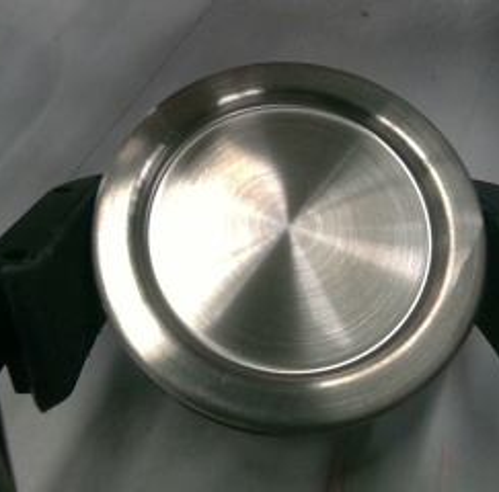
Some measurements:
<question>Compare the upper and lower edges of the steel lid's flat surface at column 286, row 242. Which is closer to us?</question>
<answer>Lower.</answer>
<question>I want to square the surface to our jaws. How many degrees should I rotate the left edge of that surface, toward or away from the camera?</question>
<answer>0°.</answer>
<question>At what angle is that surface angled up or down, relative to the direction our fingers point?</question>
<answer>Up by 33°.</answer>
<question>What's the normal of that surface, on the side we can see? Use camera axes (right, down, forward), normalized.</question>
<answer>x=0.00, y=-0.27, z=-0.96</answer>
